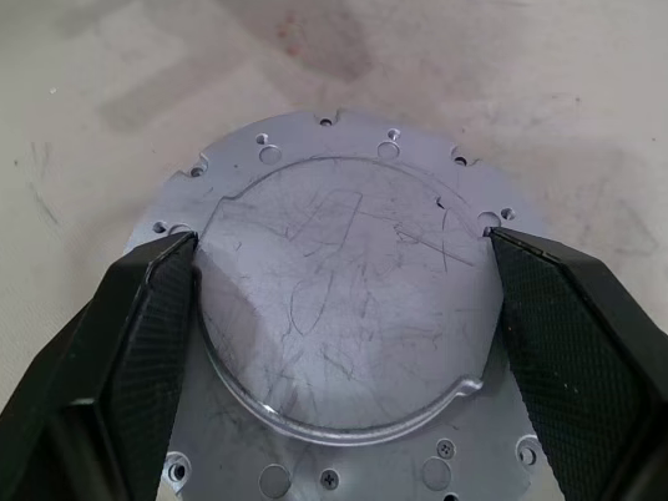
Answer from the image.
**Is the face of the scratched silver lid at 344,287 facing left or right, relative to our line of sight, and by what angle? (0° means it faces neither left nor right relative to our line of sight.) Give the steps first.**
Normal (right, down, forward): (0.06, -0.43, -0.90)
Result: right by 5°

